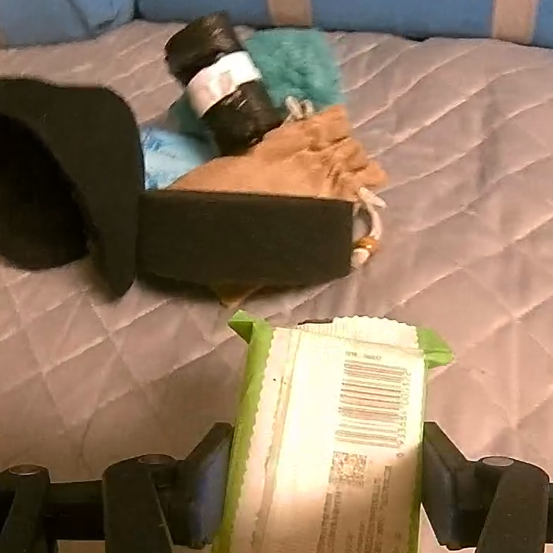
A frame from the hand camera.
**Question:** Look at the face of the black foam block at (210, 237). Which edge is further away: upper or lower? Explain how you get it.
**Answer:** Normal (right, down, forward): (-0.10, 0.23, -0.97)
Result: Lower

